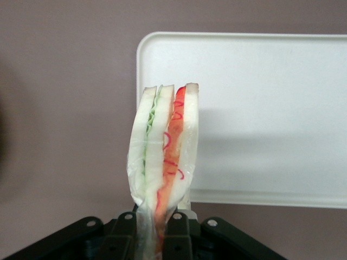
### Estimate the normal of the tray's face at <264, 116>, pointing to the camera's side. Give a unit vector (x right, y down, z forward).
[-0.05, 0.15, -0.99]

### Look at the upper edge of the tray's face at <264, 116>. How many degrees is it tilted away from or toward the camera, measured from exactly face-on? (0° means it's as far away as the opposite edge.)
Toward by 6°

